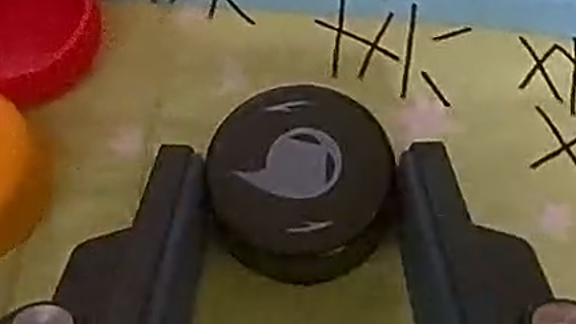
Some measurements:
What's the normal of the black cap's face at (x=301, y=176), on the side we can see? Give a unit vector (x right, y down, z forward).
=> (-0.02, -0.41, -0.91)
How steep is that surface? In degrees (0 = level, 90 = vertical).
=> 3 degrees
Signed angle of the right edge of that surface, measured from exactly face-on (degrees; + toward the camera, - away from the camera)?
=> 1
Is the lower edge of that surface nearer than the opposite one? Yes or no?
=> yes
